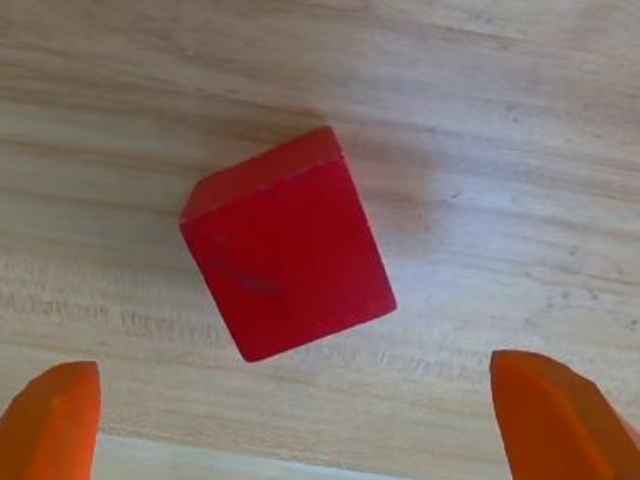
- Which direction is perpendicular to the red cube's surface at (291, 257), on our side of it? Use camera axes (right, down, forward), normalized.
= x=0.03, y=0.30, z=-0.95
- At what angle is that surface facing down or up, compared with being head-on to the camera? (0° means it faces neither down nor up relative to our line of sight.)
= 19° down
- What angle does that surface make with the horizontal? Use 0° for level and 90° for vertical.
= 1°
